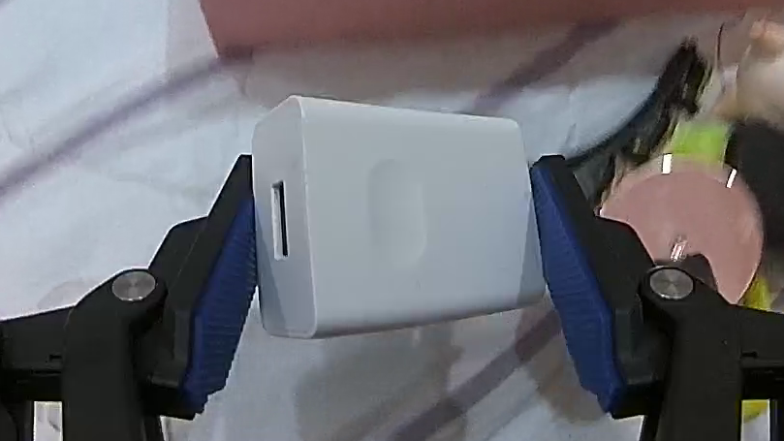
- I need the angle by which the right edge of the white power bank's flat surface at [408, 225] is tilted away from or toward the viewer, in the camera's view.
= Away by 24 deg.
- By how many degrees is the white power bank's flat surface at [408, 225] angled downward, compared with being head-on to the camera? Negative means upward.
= -3
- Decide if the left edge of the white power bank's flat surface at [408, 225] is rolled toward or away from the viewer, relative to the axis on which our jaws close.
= Toward.
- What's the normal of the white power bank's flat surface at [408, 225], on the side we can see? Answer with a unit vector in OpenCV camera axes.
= (0.38, -0.06, -0.92)
